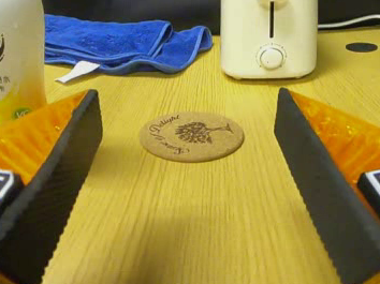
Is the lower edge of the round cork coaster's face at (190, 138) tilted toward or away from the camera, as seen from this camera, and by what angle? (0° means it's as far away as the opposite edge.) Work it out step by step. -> Normal (right, down, forward): (-0.04, -0.81, -0.58)
Result: 55 degrees toward the camera.
